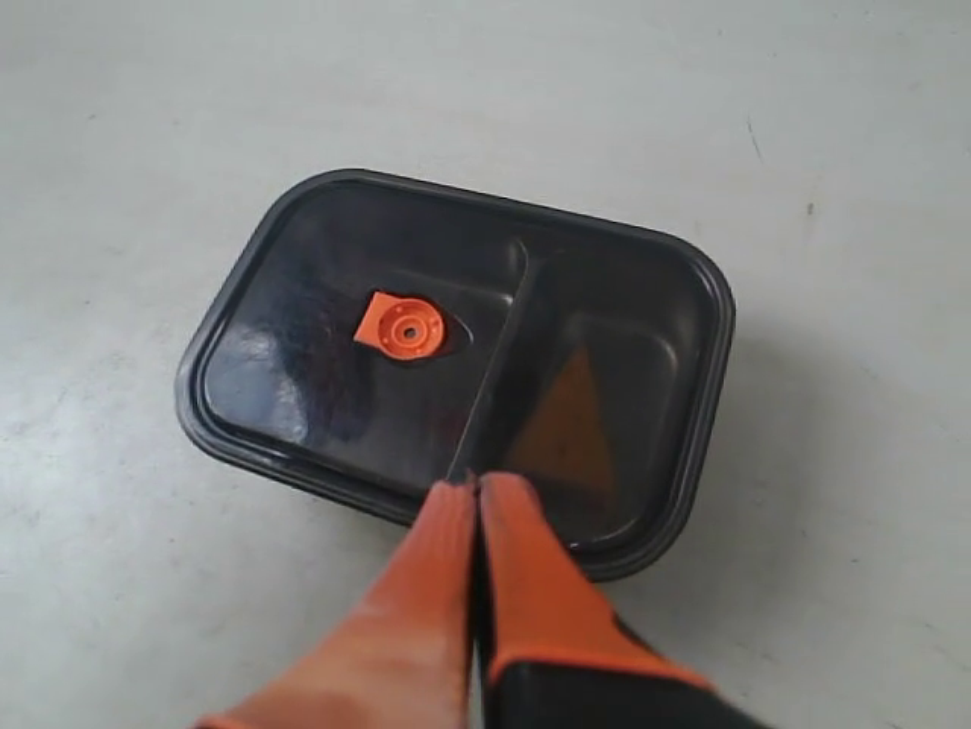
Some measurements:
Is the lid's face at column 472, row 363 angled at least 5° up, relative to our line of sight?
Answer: Yes.
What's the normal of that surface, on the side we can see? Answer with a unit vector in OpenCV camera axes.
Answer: [-0.11, -0.43, -0.90]
